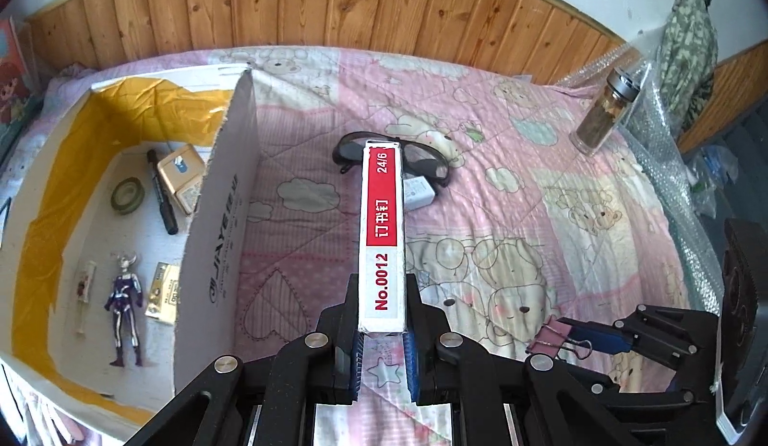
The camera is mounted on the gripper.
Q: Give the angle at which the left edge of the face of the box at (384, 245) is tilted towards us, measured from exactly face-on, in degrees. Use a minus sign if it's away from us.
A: 0
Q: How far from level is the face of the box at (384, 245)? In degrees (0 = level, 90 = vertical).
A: 14°
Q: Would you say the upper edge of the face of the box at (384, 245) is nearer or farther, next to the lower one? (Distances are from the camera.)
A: farther
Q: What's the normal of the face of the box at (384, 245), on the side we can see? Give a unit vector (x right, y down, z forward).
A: (0.00, -0.40, -0.92)
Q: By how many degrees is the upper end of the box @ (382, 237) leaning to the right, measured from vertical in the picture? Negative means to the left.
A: 0
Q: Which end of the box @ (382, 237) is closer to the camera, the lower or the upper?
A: lower
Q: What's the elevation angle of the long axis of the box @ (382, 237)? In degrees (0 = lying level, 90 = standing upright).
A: 8°
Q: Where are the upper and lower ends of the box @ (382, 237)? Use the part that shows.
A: (383, 141) and (382, 333)
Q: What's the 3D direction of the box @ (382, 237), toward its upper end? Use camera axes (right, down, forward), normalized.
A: (0.00, -0.92, 0.40)
